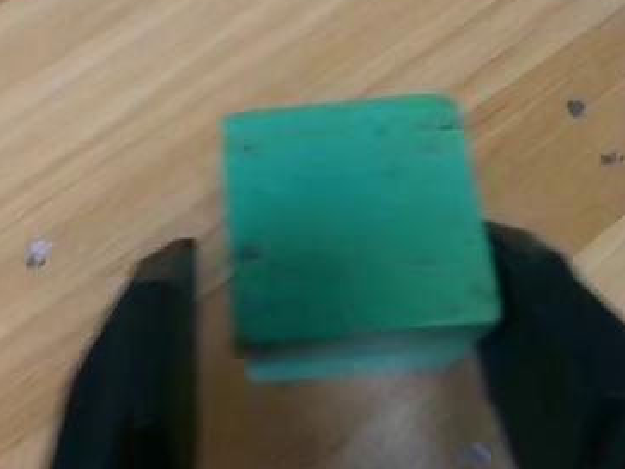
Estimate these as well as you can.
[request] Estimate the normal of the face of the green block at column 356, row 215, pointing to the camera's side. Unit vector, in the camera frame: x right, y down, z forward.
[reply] (0.01, -0.42, -0.91)
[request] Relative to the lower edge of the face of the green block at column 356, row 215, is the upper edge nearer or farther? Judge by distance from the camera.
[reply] farther
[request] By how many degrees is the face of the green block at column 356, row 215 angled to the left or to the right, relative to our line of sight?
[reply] right by 4°
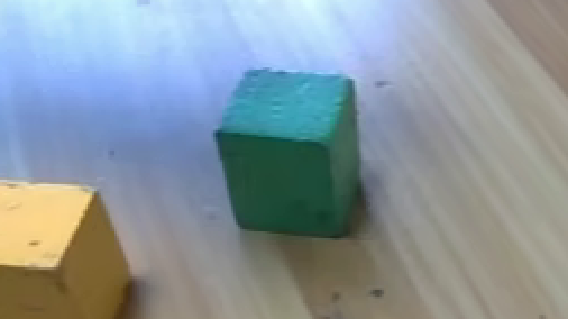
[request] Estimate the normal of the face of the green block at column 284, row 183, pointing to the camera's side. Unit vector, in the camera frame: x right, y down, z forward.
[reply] (-0.26, 0.57, -0.78)
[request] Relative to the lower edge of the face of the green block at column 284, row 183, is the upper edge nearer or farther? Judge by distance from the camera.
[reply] nearer
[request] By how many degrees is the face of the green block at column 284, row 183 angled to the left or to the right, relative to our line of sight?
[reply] left by 19°
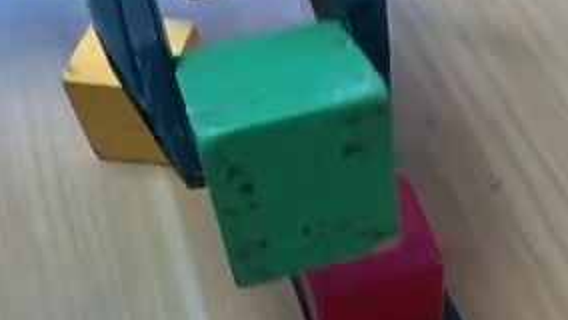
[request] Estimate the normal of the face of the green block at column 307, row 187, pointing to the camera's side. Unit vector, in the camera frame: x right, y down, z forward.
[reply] (0.21, 0.44, -0.87)
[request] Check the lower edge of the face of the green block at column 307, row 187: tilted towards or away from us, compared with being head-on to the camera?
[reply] away
